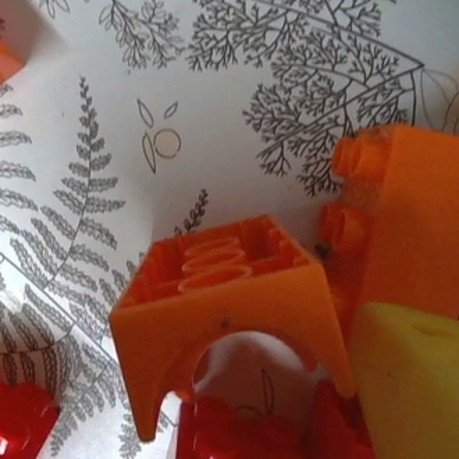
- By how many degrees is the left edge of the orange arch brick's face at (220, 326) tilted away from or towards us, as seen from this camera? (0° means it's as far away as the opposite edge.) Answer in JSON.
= {"direction": "none", "degrees": 0}
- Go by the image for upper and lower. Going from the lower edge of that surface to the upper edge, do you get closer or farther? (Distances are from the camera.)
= Closer
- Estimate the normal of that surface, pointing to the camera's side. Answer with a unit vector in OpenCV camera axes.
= (0.03, 0.29, -0.96)
